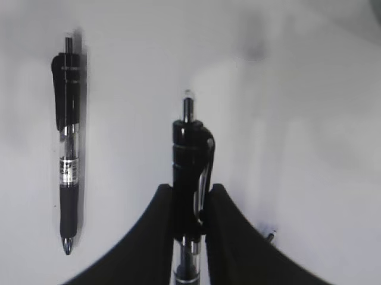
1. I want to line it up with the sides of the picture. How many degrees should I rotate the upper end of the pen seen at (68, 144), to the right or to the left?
turn it right by 1 deg
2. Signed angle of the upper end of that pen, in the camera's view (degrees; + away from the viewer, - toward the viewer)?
-21
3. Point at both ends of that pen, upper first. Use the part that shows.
(65, 37) and (70, 254)
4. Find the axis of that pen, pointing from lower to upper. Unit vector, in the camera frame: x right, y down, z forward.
(0.09, -0.95, -0.30)
